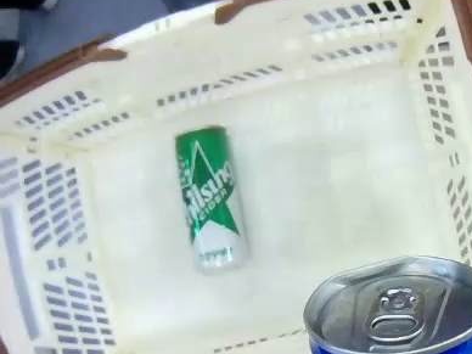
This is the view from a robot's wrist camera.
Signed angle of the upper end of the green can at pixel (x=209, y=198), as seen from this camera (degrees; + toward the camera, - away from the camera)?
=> -5
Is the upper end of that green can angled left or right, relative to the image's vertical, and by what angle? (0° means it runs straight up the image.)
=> 8 degrees left
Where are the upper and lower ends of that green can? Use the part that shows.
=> (x=201, y=128) and (x=221, y=268)
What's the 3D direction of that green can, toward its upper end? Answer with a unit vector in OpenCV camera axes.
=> x=-0.15, y=-0.98, z=0.13
